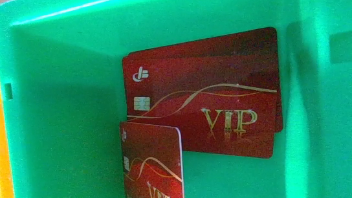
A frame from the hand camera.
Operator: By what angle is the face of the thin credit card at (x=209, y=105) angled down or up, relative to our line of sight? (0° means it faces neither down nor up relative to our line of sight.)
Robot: 4 degrees down
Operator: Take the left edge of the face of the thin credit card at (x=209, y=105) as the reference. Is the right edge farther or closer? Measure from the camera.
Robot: closer
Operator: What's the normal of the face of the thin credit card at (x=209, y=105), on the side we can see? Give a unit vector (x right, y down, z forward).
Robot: x=-0.28, y=0.05, z=-0.96
